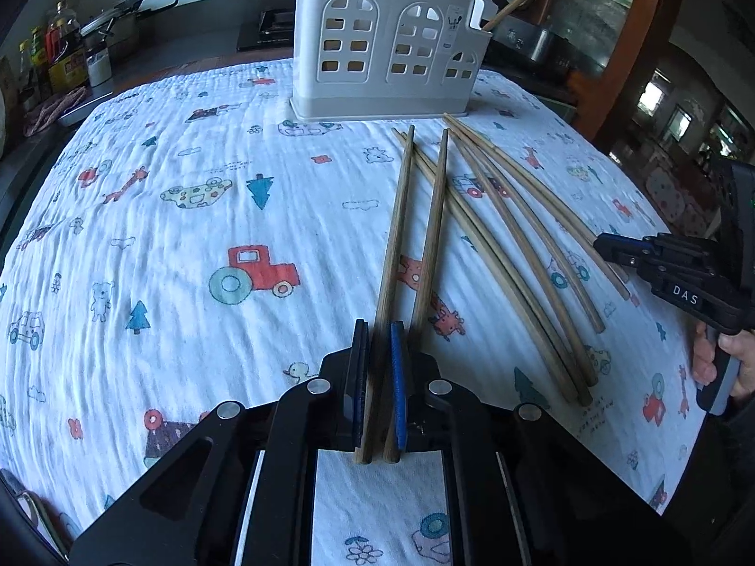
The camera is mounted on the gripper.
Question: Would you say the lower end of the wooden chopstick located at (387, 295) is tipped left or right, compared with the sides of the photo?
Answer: left

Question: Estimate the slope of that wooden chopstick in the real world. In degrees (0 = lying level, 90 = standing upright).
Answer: 2 degrees

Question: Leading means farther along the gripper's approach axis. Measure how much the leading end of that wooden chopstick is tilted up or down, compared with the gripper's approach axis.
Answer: 37 degrees up

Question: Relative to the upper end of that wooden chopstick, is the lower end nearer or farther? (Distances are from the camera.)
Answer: nearer

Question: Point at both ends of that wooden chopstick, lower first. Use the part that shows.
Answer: (361, 463) and (410, 125)

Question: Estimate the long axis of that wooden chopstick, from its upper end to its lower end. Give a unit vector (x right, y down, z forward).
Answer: [-0.14, 0.84, -0.53]

